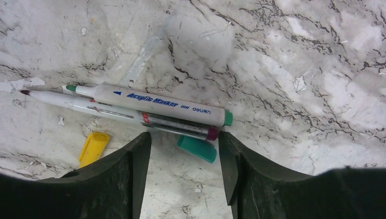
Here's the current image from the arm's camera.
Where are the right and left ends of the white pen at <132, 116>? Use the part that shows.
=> <217, 136> and <20, 90>
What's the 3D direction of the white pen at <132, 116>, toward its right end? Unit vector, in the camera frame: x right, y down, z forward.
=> x=0.97, y=0.23, z=0.07
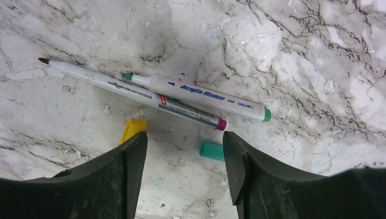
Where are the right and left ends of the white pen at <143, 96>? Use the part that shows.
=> <226, 125> and <38, 58>
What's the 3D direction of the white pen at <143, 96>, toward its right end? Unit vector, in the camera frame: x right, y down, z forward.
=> x=0.94, y=0.34, z=0.11
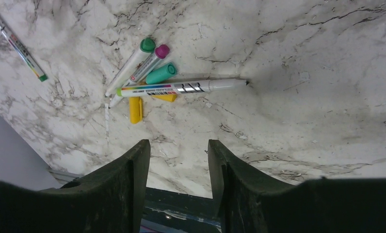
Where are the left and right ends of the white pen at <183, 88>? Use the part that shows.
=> <117, 93> and <249, 82>
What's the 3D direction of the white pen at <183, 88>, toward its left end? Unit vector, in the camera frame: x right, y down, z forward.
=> x=-0.93, y=0.02, z=0.37
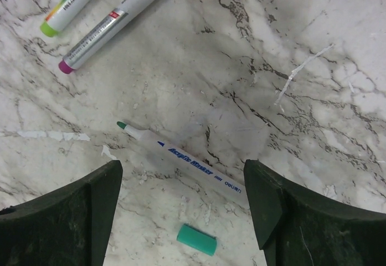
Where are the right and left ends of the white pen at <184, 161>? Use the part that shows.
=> <252, 203> and <118, 120>
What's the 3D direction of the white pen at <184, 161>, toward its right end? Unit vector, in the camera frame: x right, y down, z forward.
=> x=0.85, y=0.52, z=-0.07
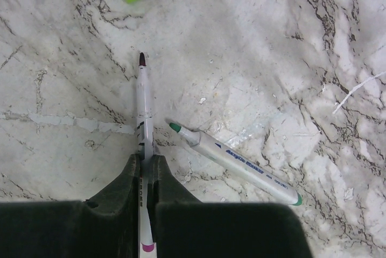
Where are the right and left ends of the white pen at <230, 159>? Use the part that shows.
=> <301, 203> and <170, 123>
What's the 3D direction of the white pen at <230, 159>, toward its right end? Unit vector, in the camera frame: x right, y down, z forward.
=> x=0.81, y=0.50, z=0.31
